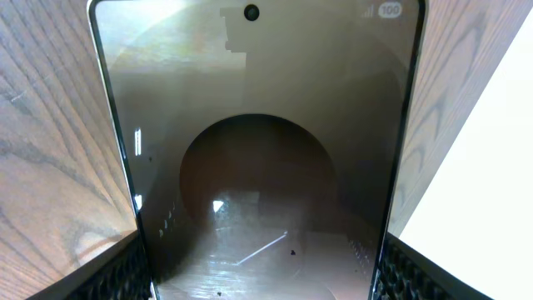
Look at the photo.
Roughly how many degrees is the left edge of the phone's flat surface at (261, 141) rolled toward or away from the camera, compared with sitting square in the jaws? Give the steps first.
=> Normal (right, down, forward): (-0.03, 0.37, -0.93)
Line between the fingertips: (1.00, 0.01, -0.01)
Result: 1 degree away.
